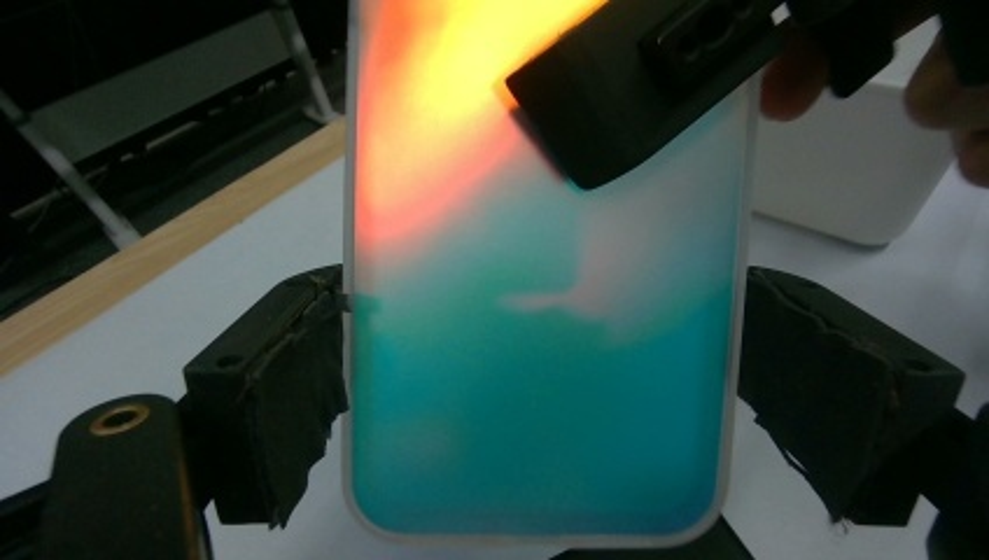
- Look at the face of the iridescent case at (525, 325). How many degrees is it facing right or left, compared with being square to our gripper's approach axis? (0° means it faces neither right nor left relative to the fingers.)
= Left by 2°
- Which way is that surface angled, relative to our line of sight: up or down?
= Down
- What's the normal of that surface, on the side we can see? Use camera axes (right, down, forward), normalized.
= [-0.04, 0.10, -0.99]
